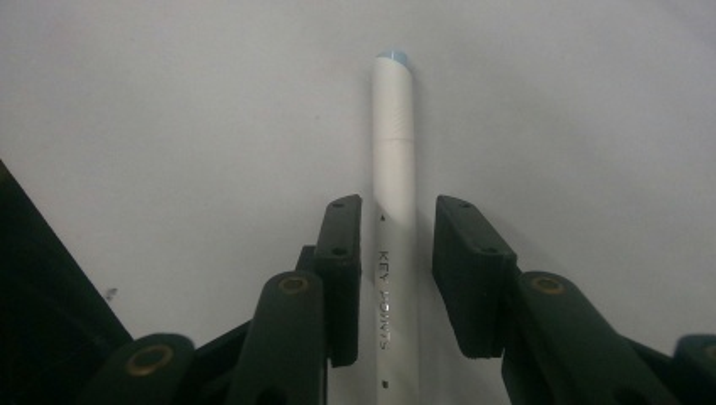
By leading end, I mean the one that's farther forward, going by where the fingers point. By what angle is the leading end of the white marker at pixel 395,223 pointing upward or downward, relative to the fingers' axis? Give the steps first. Ends: upper 390,51; lower 399,404
Axis, lower to upper (right, down, forward): x=-0.02, y=-1.00, z=0.10
Fingers: x=0.00, y=-0.31, z=0.95
Result: 67° upward.
